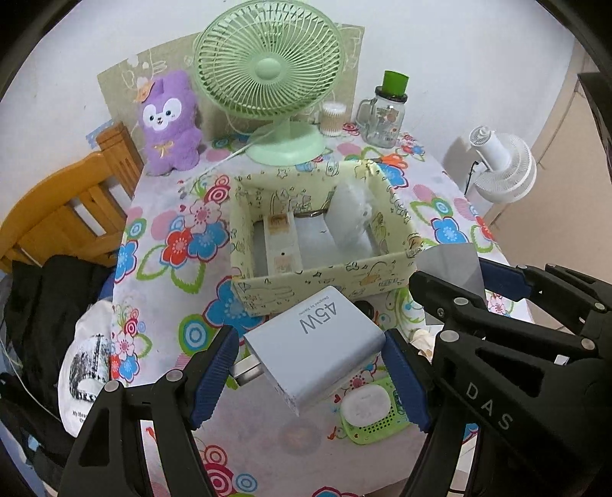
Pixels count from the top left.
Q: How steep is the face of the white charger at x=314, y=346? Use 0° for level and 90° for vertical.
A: 7 degrees.
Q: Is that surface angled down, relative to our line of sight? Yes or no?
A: No.
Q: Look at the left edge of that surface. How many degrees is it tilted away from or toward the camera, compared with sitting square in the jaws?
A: 2 degrees toward.
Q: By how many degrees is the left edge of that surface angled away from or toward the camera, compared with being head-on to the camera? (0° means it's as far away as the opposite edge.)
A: 4 degrees toward.
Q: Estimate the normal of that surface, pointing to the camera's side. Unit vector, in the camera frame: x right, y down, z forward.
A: (0.04, -0.65, -0.76)
